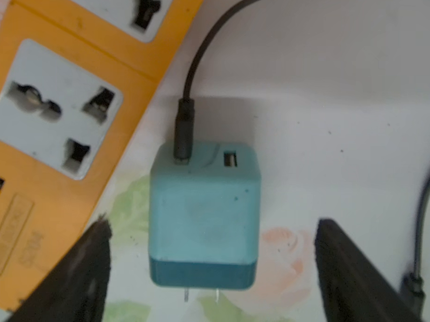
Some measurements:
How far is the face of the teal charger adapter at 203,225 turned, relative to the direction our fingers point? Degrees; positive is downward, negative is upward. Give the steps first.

Normal (right, down, forward): (-0.05, 0.39, -0.92)
Fingers: (0.00, -0.69, 0.72)
Result: -21

